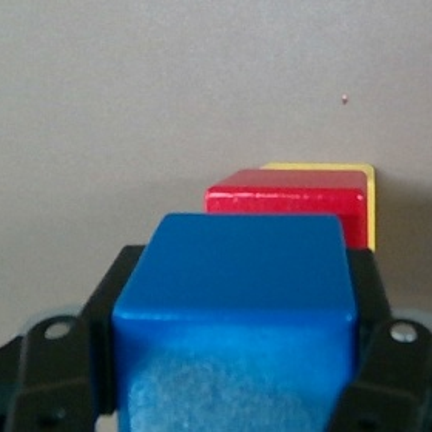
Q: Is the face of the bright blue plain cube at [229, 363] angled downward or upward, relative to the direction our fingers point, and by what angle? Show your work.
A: Normal (right, down, forward): (-0.11, 0.44, -0.89)
Fingers: (0.11, -0.36, 0.93)
Result: down by 5°
